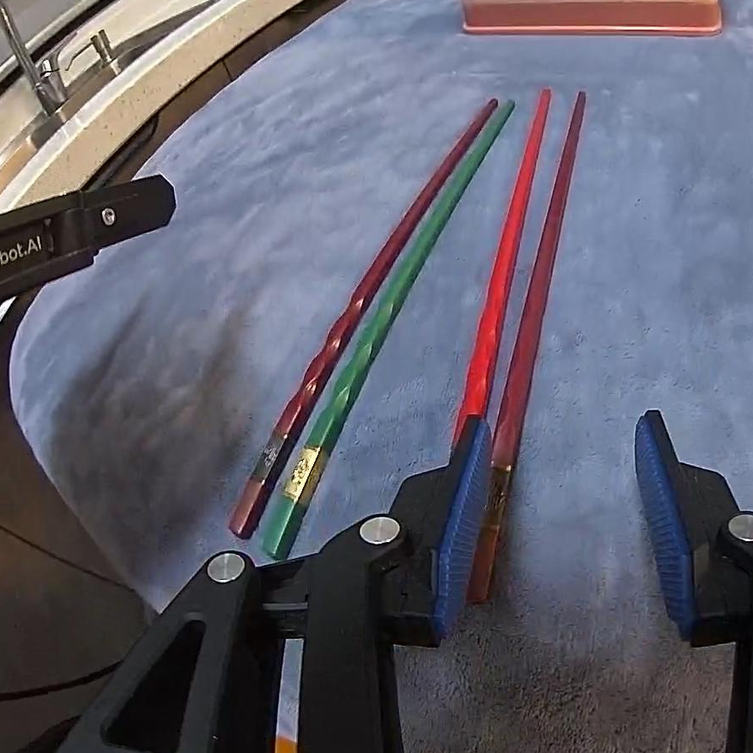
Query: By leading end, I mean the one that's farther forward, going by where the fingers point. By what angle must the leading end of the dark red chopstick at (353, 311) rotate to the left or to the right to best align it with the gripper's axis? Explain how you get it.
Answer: Ends: upper (495, 99); lower (237, 536)
Axis, lower to upper (right, down, forward): x=0.44, y=-0.83, z=0.34
Fingers: x=0.33, y=-0.39, z=0.86
Result: Turn it 20 degrees to the left.
